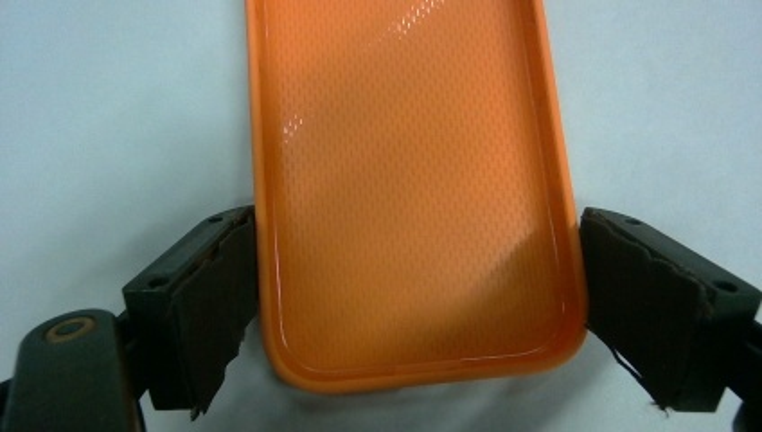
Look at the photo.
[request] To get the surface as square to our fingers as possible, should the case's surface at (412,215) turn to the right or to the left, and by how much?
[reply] Turn it 1° to the right
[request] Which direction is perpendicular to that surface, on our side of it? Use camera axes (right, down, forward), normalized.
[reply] [-0.02, -0.13, -0.99]
